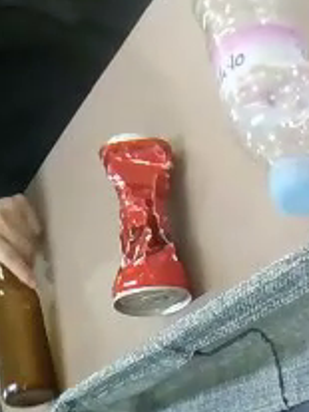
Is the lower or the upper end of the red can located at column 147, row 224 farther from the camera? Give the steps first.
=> Ends: lower column 155, row 314; upper column 137, row 134
Axis, upper to lower (right, down, forward): (0.08, 0.83, -0.55)
Result: The upper end.
